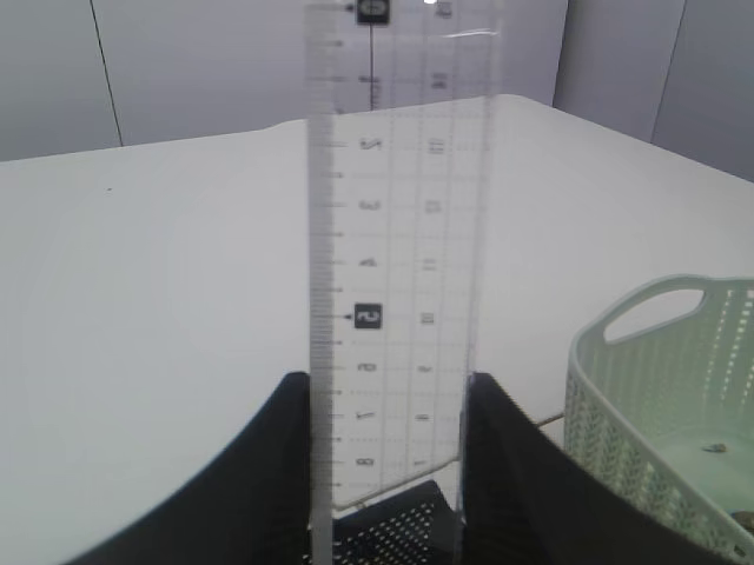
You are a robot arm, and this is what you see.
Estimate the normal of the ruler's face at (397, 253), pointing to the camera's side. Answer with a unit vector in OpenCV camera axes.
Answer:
[0.01, 0.27, -0.96]
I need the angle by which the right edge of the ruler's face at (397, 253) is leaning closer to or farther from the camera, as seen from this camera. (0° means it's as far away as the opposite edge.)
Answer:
farther by 3°
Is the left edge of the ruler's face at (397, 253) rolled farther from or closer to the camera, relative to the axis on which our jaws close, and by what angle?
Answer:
closer by 1°
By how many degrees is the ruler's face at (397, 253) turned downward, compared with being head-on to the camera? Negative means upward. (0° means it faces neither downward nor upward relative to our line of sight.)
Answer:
13
